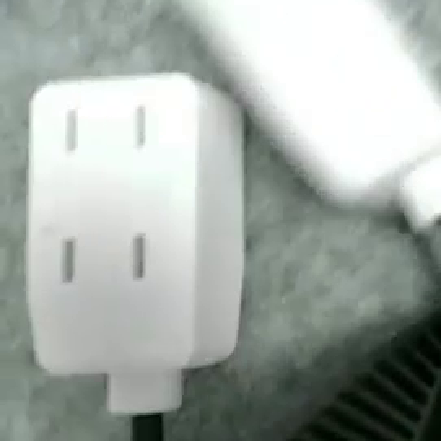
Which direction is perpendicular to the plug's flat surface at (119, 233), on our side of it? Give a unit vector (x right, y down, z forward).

x=-0.46, y=-0.02, z=-0.89

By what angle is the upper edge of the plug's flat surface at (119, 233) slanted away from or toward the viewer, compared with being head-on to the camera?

0°

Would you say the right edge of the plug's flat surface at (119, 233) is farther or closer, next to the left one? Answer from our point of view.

Closer

